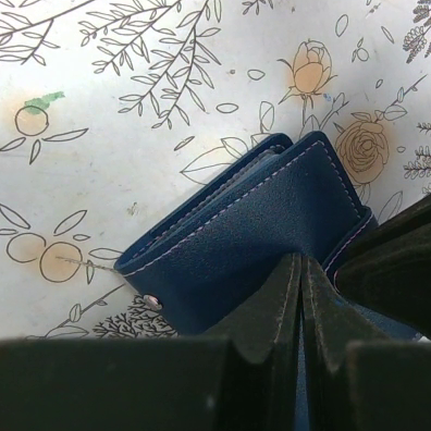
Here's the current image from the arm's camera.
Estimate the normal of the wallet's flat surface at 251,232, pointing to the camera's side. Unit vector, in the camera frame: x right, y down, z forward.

[0.25, 0.19, -0.95]

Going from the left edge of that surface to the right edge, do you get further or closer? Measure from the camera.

Further.

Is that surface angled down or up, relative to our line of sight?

Down.

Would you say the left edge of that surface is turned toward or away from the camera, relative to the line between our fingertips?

Toward.

